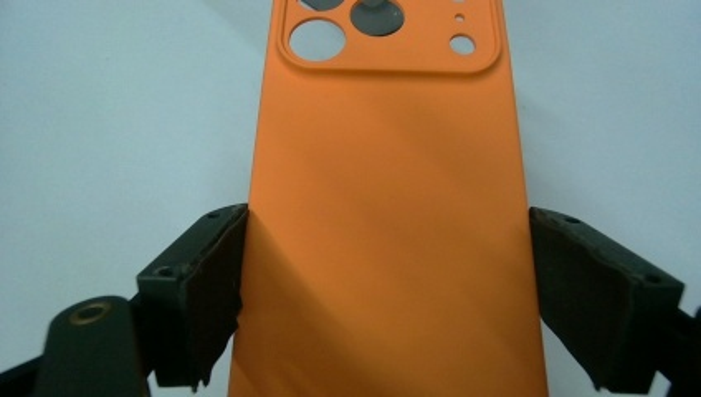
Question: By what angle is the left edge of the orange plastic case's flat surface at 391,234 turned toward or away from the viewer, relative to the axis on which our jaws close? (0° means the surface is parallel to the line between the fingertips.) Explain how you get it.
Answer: Normal (right, down, forward): [-0.03, -0.25, -0.97]
Line between the fingertips: [1.00, 0.01, 0.01]
Result: Away from the viewer by 2 degrees.

